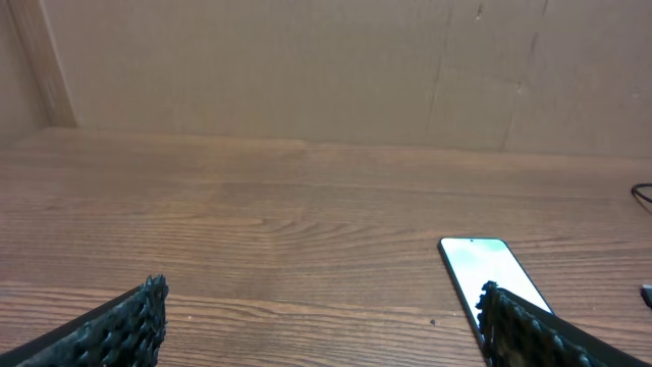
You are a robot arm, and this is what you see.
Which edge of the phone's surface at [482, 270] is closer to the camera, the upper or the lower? lower
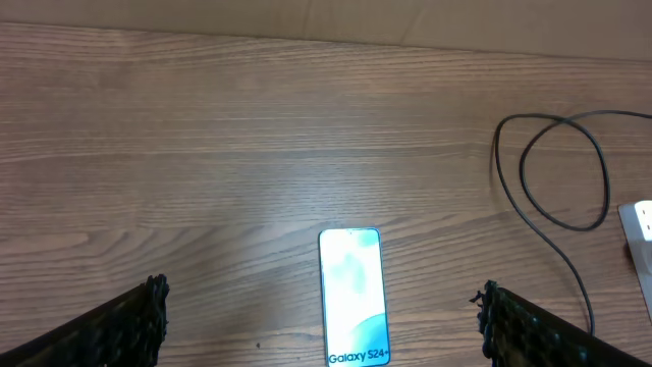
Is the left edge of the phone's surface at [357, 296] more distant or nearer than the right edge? nearer
